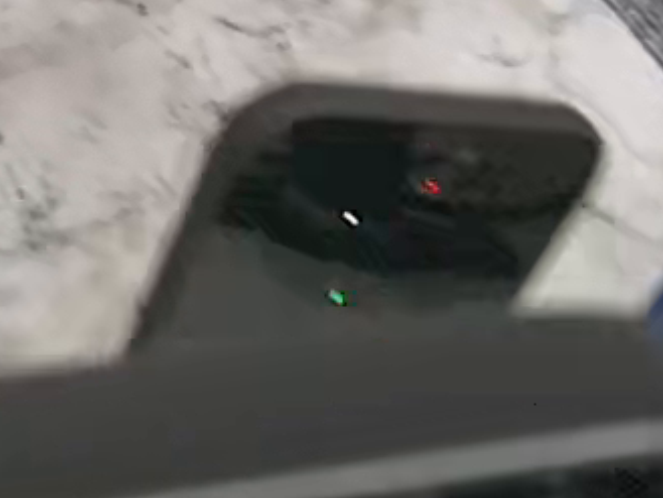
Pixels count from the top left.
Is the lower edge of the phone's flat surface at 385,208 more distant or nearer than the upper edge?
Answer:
More distant.
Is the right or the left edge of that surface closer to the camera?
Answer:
Left.
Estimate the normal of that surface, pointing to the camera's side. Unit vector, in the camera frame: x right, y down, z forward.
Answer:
[0.44, 0.61, -0.66]
